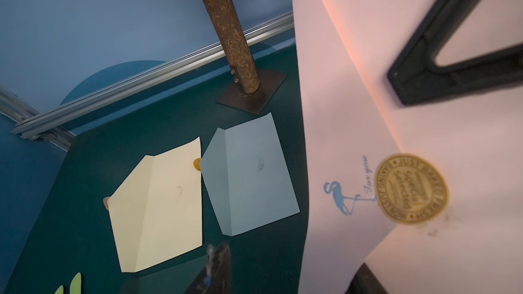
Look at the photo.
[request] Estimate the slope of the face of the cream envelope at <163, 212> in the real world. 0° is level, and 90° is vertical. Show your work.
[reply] Normal (right, down, forward): x=-0.29, y=-0.55, z=-0.79
Up: x=-0.30, y=-0.54, z=-0.79
Result: 1 deg
